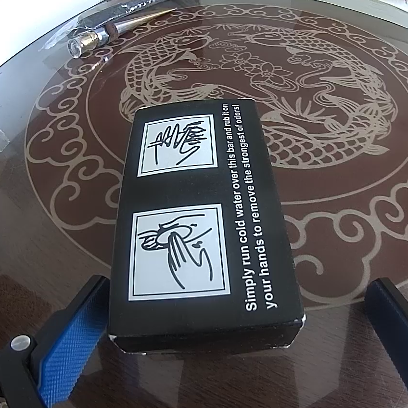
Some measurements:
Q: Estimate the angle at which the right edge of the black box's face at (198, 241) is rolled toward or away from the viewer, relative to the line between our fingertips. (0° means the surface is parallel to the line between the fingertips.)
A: 1 deg toward the viewer
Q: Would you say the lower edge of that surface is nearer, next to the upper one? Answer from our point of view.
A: yes
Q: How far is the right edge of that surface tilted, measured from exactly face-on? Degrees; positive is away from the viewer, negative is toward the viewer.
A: -8
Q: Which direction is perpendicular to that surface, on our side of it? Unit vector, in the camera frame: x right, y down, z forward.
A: x=-0.11, y=-0.54, z=-0.83
